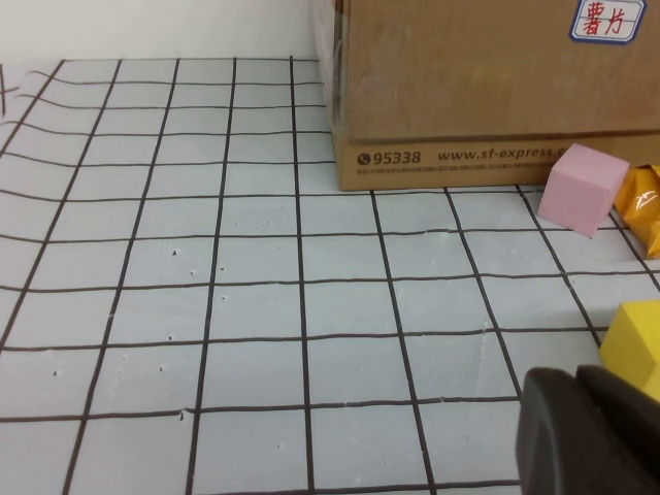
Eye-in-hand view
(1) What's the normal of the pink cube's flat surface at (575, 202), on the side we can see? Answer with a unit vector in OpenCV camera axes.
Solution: [-0.61, 0.48, -0.63]
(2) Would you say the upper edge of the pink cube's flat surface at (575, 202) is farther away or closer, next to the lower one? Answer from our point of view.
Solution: Closer.
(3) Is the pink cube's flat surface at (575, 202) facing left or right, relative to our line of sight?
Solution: Left.
